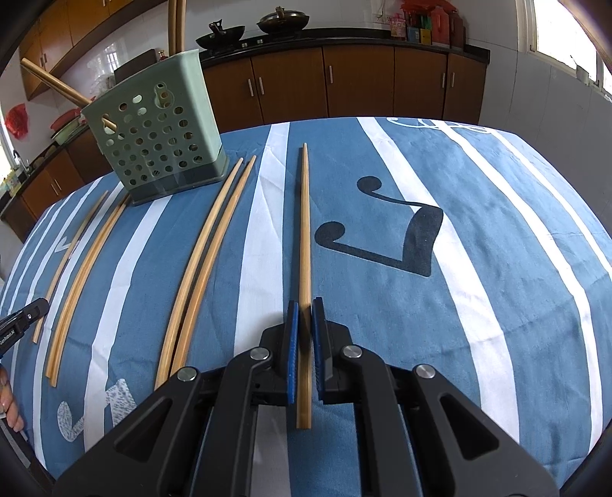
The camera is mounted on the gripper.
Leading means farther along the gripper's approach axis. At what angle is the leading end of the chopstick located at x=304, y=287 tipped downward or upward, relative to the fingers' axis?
36 deg up
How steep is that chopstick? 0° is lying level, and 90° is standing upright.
1 deg
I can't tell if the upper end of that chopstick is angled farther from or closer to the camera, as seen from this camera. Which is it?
farther
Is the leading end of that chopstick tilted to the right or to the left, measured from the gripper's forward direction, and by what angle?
0 deg
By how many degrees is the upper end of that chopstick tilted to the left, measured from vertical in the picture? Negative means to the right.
0
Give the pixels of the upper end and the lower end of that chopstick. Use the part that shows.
x=305, y=143 and x=305, y=429
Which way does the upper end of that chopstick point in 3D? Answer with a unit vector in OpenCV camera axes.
(0.00, -0.77, 0.63)
